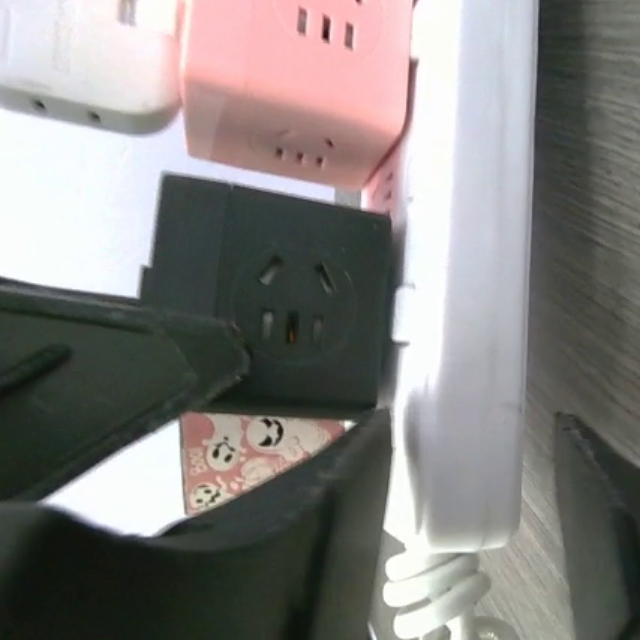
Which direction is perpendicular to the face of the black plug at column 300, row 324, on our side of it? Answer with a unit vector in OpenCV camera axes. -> [0.17, -0.10, -0.98]
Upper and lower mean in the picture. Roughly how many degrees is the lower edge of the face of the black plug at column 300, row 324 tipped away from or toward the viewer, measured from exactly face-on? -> 5 degrees toward the viewer
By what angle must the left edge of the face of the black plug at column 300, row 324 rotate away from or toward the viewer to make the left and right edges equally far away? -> Turn it 8 degrees away from the viewer
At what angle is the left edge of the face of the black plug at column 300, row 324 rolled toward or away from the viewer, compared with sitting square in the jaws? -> 25 degrees toward the viewer
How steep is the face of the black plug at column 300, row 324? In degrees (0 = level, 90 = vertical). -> 88 degrees
